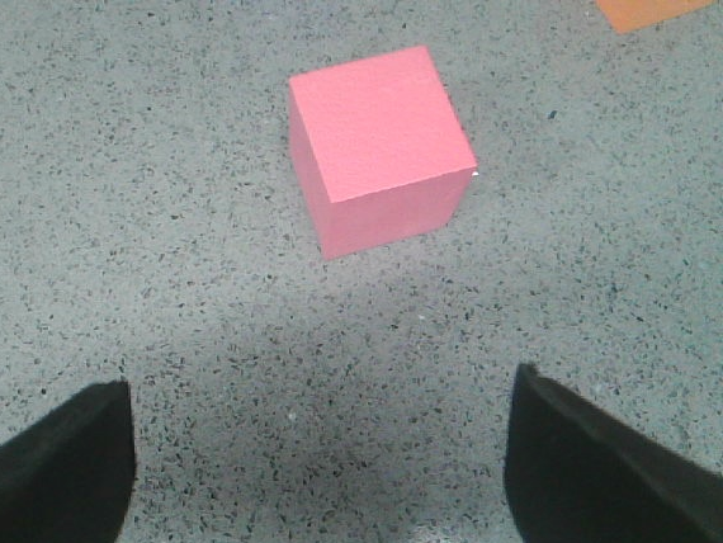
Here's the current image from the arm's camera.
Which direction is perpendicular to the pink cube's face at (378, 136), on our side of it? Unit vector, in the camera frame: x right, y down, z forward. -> x=0.09, y=-0.34, z=-0.93
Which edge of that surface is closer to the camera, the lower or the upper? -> lower
